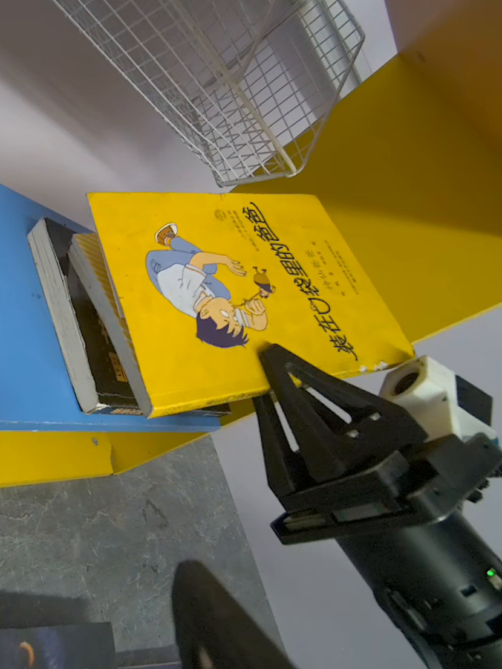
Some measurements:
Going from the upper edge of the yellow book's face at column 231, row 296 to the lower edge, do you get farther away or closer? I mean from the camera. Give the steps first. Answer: Normal (right, down, forward): [0.62, -0.47, -0.63]
Result: closer
